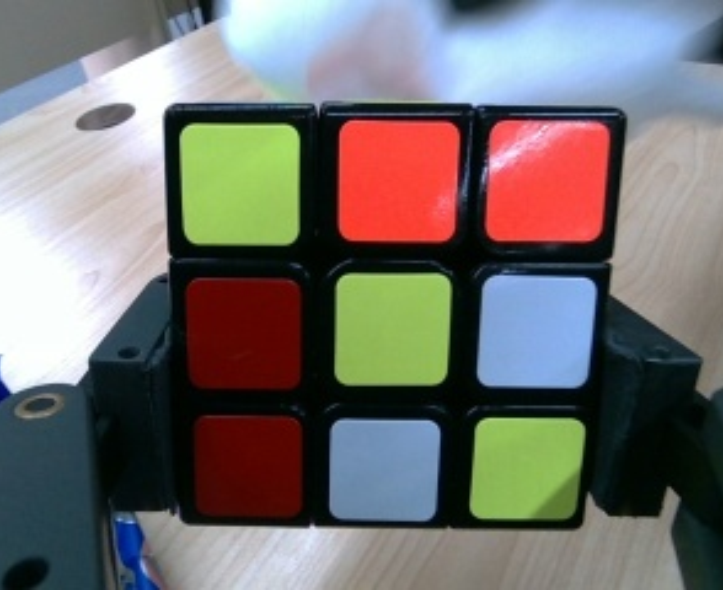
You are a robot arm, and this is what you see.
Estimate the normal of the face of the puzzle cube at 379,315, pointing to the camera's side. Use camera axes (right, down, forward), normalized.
[0.06, 0.14, -0.99]
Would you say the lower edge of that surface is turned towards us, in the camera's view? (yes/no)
No
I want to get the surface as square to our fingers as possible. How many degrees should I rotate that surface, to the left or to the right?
Turn it 2 degrees right
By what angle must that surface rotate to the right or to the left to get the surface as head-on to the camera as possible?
Turn it 5 degrees left
